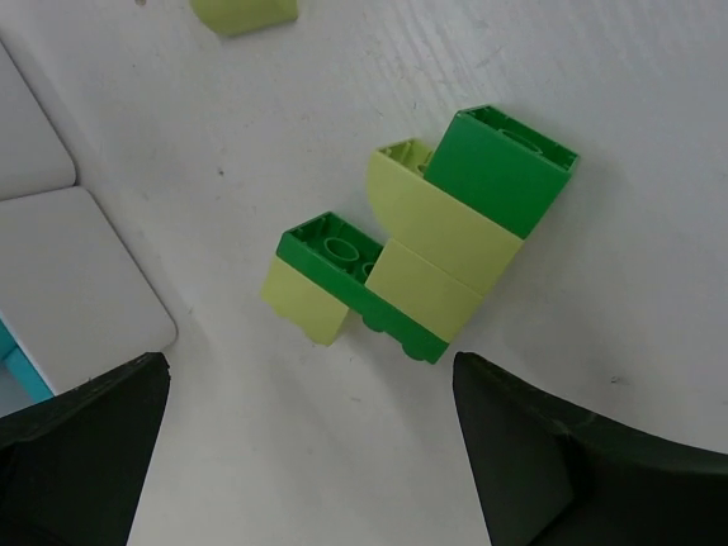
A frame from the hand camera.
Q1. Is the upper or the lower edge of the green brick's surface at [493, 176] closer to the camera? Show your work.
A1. Normal (right, down, forward): [-0.41, 0.33, -0.85]
Result: The upper edge

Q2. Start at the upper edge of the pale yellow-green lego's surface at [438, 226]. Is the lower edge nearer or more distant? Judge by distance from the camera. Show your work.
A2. Normal (right, down, forward): [-0.43, 0.32, -0.85]
Result: More distant

